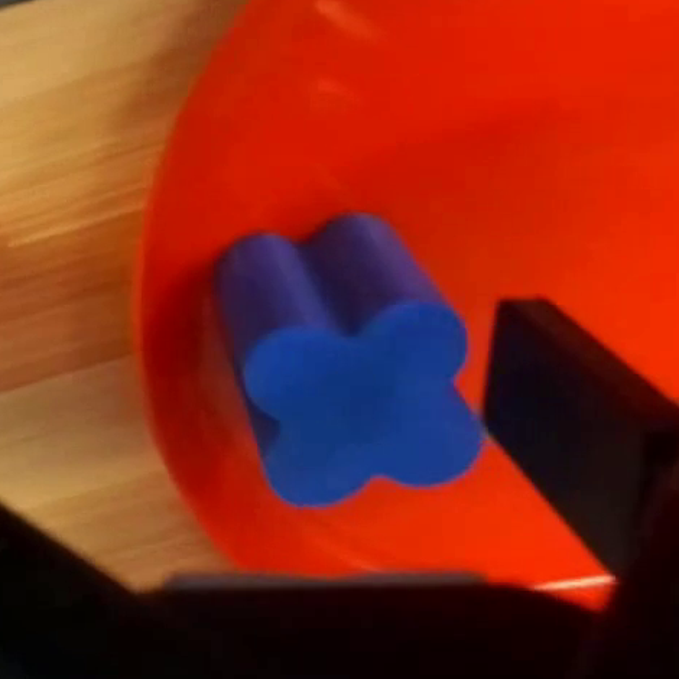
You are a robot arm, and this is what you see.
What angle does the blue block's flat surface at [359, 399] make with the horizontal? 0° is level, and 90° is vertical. 5 degrees
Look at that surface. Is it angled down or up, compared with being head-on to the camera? down
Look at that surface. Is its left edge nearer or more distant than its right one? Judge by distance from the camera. nearer
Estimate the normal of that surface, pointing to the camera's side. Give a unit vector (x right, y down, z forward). [0.25, 0.48, -0.84]
